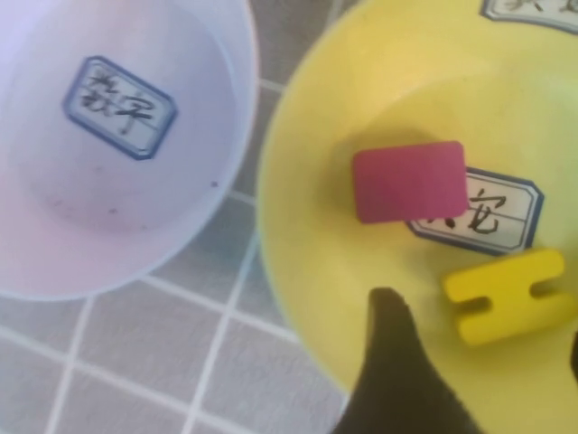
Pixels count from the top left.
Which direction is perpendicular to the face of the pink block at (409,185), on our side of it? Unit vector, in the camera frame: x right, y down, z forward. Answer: [-0.13, 0.04, -0.99]
